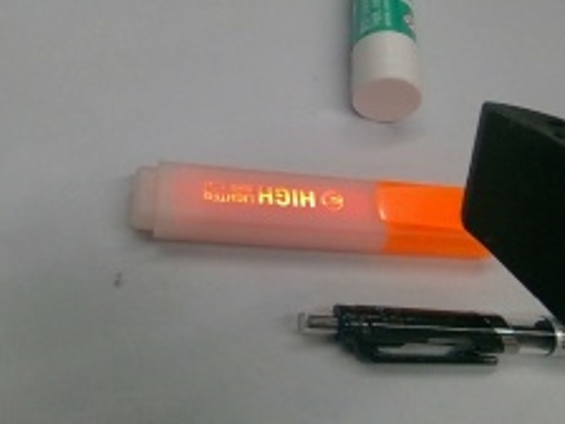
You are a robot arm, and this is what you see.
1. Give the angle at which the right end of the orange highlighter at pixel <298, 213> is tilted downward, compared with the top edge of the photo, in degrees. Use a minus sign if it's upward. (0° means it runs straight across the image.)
5
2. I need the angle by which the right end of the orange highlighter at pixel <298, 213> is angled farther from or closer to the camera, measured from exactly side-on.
19 degrees farther from the camera
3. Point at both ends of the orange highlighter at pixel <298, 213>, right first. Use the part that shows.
<488, 230> and <131, 198>
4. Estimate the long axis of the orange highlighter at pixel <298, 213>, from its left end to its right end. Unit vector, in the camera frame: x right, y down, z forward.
x=0.96, y=0.07, z=0.27
